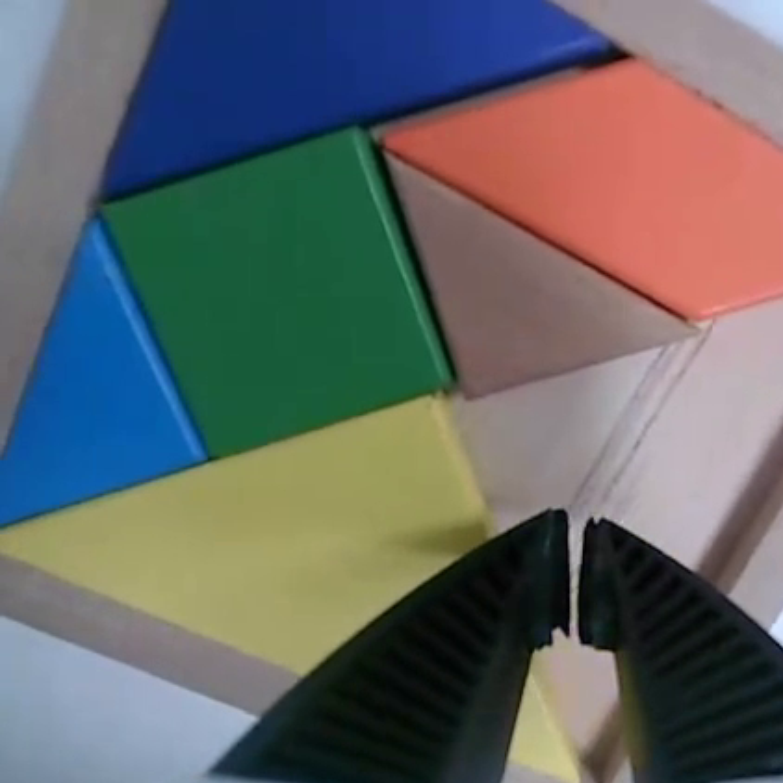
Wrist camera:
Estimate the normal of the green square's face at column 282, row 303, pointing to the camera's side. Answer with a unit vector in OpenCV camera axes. (-0.19, 0.22, -0.96)
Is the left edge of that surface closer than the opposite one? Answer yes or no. no
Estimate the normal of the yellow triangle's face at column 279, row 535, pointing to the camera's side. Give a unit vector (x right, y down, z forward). (-0.16, 0.23, -0.96)
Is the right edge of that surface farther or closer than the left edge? closer
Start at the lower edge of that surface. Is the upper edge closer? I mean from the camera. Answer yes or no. yes
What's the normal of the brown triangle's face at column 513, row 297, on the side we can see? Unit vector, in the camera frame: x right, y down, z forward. (-0.18, 0.24, -0.95)
